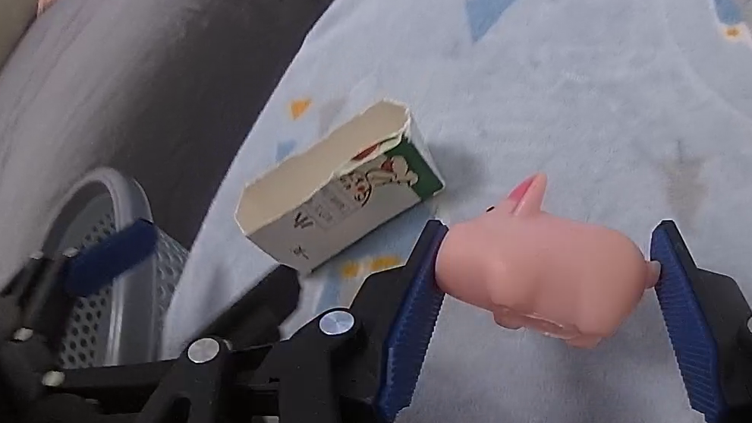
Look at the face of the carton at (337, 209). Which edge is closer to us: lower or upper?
Upper
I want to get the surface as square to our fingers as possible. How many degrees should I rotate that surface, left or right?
Turn it 31 degrees left
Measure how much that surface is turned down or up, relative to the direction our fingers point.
24 degrees down
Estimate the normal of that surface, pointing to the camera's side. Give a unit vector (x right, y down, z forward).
[0.21, 0.67, -0.71]
